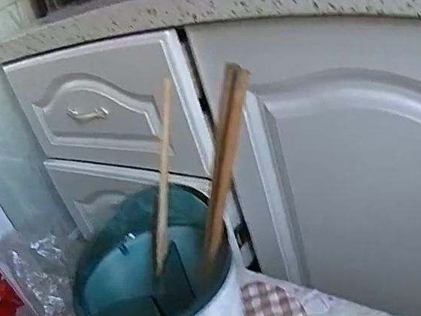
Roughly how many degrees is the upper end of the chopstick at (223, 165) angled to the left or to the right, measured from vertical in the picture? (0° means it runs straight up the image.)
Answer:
8° right.
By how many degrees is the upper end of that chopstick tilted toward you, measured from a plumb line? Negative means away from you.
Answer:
-4
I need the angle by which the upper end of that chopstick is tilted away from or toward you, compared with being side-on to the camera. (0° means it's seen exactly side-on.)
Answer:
24° toward.
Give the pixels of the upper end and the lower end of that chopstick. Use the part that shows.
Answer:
(239, 64) and (210, 267)
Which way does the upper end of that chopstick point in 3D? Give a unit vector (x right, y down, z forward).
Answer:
[0.11, -0.92, -0.37]
